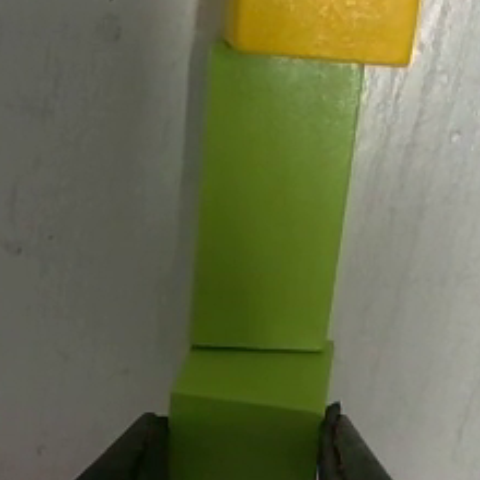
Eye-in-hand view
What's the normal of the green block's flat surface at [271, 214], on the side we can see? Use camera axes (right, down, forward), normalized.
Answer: x=0.06, y=0.32, z=-0.94
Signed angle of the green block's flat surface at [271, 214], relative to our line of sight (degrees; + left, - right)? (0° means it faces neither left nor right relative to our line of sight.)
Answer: -5
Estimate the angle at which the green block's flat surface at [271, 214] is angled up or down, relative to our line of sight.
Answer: 17° down
